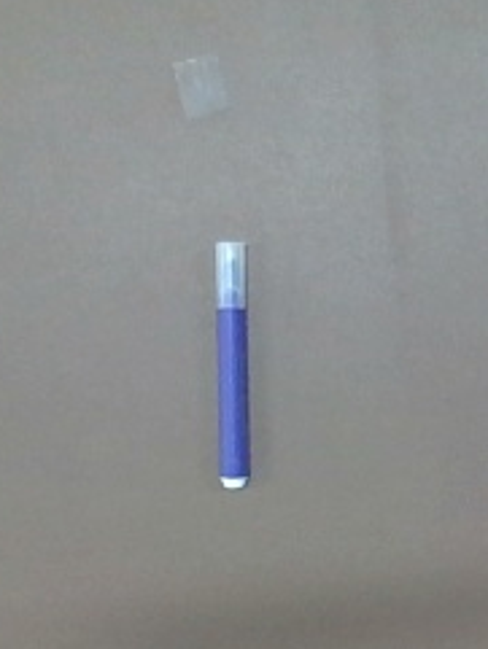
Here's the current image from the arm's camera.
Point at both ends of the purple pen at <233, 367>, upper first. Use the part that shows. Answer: <231, 243> and <235, 488>
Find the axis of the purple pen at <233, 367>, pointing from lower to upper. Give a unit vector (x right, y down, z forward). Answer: x=-0.01, y=-1.00, z=0.03
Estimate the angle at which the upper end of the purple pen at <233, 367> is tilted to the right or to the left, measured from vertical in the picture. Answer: 1 deg left
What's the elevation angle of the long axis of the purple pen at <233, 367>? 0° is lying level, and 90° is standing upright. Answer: 1 deg
